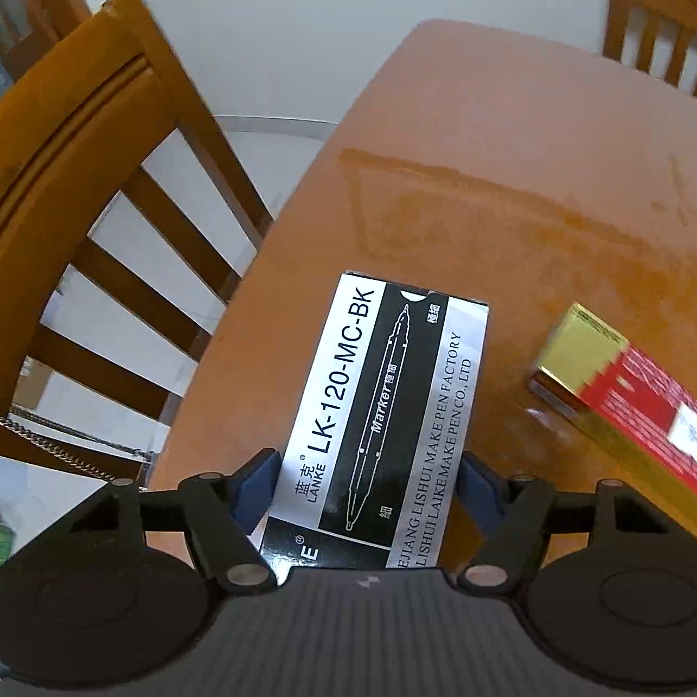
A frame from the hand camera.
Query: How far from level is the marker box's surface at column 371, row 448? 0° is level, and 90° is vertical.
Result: 6 deg
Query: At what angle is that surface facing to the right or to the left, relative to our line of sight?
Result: 0 deg
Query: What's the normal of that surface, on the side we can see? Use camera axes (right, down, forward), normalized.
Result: (-0.05, -0.37, -0.93)
